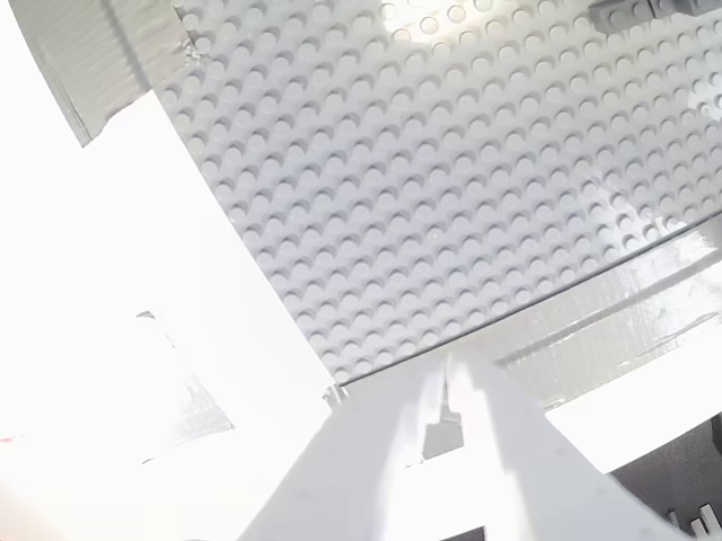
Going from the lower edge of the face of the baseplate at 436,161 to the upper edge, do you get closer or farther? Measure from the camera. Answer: Closer
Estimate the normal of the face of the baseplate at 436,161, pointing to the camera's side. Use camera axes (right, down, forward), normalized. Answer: x=0.01, y=0.46, z=-0.89
